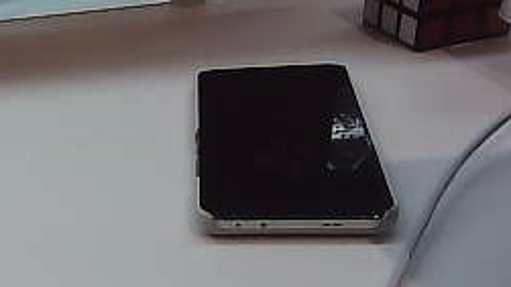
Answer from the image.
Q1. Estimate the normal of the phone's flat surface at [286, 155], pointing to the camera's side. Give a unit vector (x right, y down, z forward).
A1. [0.04, -0.89, -0.45]

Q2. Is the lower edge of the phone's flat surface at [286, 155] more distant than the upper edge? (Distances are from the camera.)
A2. no

